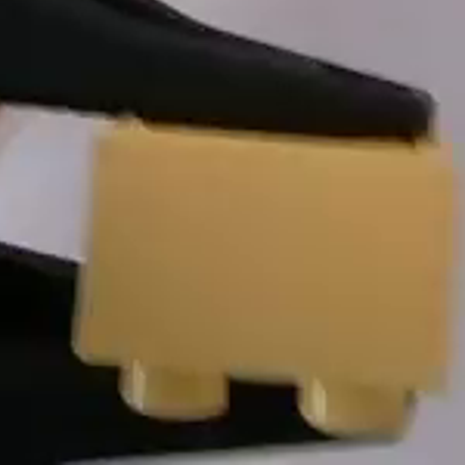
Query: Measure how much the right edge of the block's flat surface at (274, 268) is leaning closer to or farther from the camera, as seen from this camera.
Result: 1 deg farther
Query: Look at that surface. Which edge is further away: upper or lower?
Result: lower
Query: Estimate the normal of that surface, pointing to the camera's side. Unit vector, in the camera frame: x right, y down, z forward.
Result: [-0.01, 0.16, -0.99]
